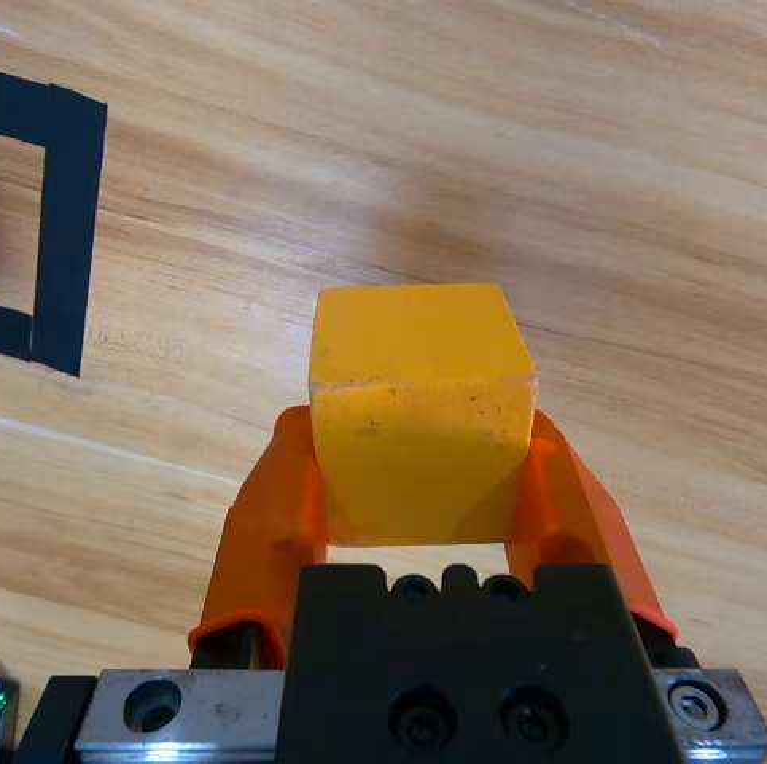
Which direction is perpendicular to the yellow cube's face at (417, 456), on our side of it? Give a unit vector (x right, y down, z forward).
x=0.01, y=0.52, z=-0.86

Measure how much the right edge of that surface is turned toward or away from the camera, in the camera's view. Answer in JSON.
{"direction": "away", "degrees": 4}

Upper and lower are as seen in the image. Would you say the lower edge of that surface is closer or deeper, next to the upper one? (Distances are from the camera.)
deeper

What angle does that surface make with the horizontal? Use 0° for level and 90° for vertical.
10°

